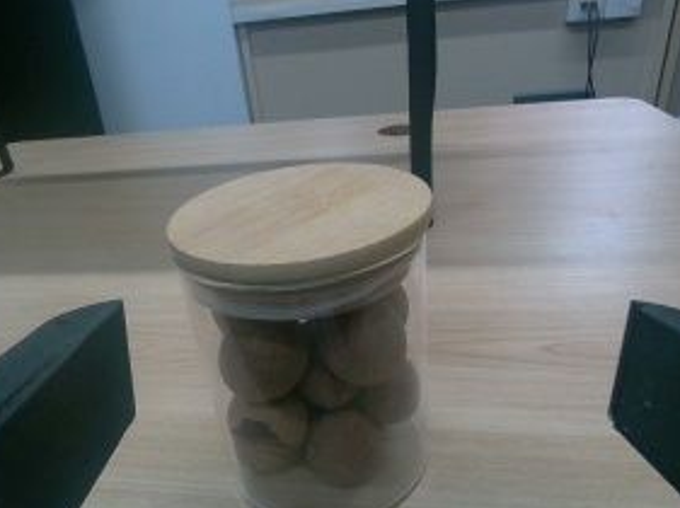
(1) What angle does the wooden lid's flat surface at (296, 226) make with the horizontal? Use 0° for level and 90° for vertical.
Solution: 2 degrees
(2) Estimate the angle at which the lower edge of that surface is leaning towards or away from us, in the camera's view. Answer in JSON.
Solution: {"direction": "towards", "degrees": 66}
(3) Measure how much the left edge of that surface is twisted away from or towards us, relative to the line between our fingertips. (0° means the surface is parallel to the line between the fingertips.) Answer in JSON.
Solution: {"direction": "away", "degrees": 6}
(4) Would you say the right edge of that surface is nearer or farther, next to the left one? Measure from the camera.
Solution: nearer
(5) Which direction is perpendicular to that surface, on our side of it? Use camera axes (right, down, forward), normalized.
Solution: (-0.09, -0.88, -0.46)
